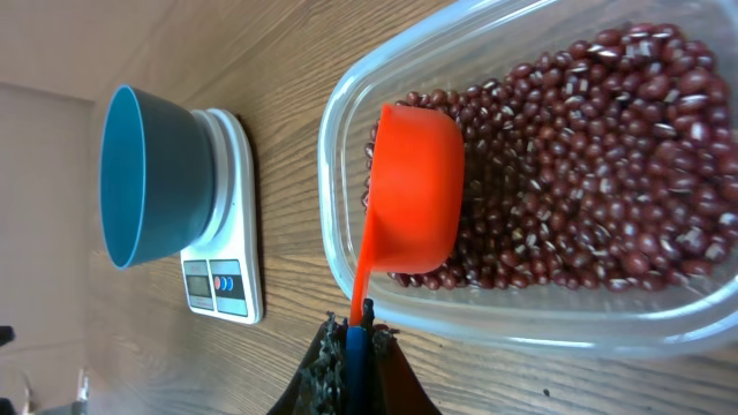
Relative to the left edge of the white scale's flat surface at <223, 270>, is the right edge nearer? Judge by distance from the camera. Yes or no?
Yes
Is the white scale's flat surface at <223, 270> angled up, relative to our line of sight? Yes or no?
No
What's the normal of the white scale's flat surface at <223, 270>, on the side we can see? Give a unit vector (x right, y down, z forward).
[-0.67, 0.08, -0.74]
